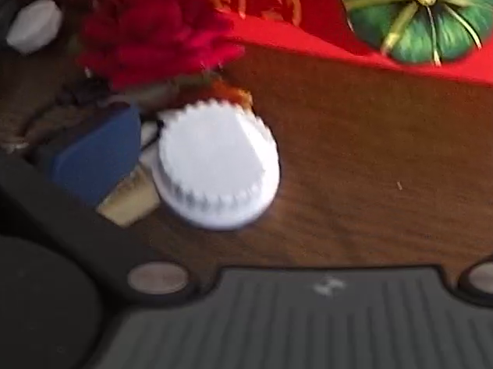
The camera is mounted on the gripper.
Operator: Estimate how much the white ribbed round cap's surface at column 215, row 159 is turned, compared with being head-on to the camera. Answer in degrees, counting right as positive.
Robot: -3
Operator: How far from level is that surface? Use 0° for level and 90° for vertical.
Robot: 22 degrees.
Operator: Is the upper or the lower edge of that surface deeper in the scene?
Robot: The upper edge.
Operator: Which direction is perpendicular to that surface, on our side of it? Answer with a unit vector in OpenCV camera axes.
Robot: (0.00, -0.26, -0.97)
